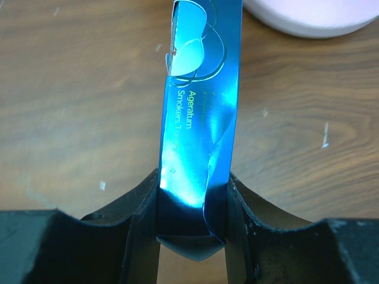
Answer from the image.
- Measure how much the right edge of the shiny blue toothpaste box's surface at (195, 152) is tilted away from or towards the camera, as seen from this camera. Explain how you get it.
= Normal (right, down, forward): (0.03, -0.14, -0.99)
Result: Away from the camera by 3°.
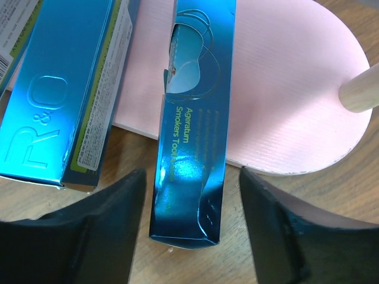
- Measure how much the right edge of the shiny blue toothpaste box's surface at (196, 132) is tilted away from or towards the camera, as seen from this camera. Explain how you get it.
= Normal (right, down, forward): (0.08, -0.23, -0.97)
Result: Away from the camera by 6°.
